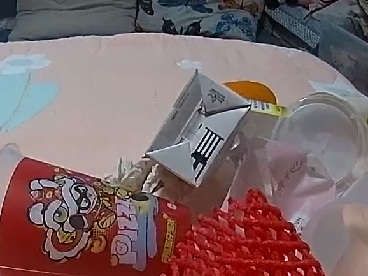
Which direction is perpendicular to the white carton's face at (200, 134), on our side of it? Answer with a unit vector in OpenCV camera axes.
x=-0.19, y=-0.01, z=-0.98

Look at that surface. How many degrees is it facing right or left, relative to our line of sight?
9 degrees left

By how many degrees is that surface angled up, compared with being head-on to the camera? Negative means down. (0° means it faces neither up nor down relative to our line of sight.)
1

